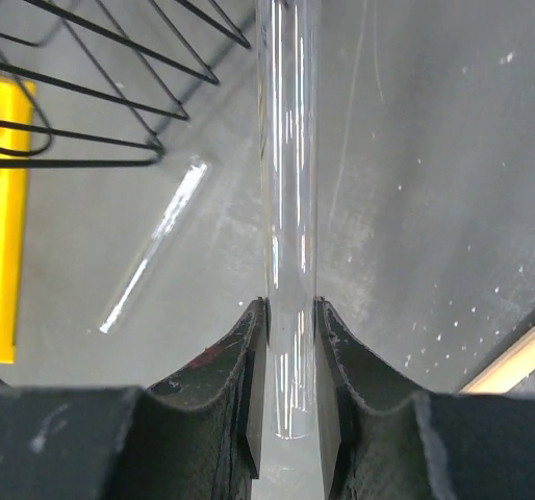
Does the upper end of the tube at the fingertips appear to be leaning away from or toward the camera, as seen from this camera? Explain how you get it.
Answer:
Ends: upper (284, 0); lower (296, 438)
Axis, lower to upper (right, down, forward): [-0.05, -0.93, -0.36]
Result: Toward
